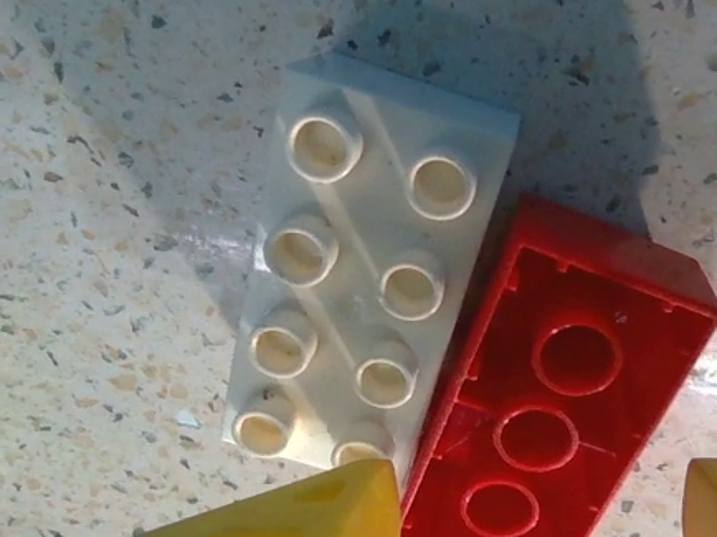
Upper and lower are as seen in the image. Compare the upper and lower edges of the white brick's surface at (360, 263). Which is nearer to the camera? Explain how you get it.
Normal (right, down, forward): x=-0.25, y=0.41, z=-0.88
Result: the upper edge
